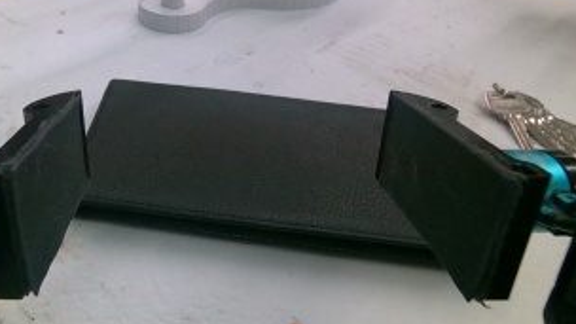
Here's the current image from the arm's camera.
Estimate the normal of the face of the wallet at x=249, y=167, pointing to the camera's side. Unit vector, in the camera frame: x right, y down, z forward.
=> (0.20, -0.68, -0.70)
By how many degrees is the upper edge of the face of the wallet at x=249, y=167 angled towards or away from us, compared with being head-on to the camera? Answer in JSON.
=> {"direction": "away", "degrees": 43}
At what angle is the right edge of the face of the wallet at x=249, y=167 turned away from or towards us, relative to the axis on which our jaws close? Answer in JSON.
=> {"direction": "away", "degrees": 3}
